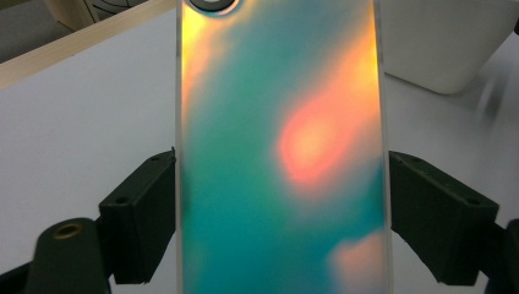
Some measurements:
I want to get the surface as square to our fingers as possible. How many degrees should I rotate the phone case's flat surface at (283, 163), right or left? turn it 2 degrees right
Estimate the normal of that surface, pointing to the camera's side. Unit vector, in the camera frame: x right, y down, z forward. (-0.03, -0.01, -1.00)
